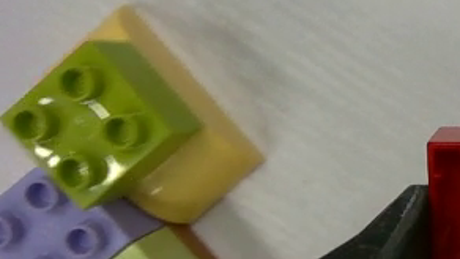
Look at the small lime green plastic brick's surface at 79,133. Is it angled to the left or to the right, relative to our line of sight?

left

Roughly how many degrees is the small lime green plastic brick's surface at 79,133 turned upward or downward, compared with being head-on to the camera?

down by 6°

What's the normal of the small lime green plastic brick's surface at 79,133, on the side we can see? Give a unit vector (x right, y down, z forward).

x=-0.37, y=0.09, z=-0.93

